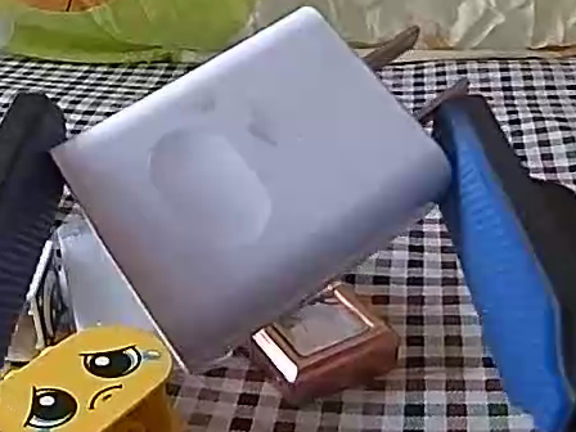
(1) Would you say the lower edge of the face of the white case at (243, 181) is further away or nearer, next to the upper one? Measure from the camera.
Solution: nearer
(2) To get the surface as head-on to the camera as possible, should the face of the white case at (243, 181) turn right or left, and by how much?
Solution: 0 degrees
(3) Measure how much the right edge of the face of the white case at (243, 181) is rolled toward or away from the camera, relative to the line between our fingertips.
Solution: 0 degrees
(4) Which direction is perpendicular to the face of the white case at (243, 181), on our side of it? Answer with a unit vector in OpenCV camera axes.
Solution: [0.05, -0.31, -0.95]
